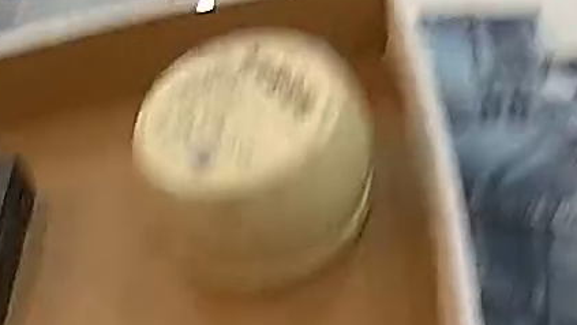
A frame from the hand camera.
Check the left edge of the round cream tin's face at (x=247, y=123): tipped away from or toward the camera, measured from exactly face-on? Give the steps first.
Normal (right, down, forward): (-0.21, -0.65, -0.73)
Result: Away

